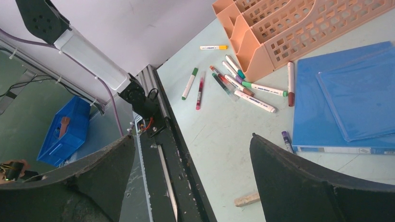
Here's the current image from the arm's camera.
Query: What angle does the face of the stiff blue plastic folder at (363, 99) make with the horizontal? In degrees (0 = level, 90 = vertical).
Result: 4 degrees
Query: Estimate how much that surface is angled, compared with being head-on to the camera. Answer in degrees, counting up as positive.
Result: 37
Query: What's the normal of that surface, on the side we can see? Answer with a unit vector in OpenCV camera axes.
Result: [-0.53, -0.56, -0.63]
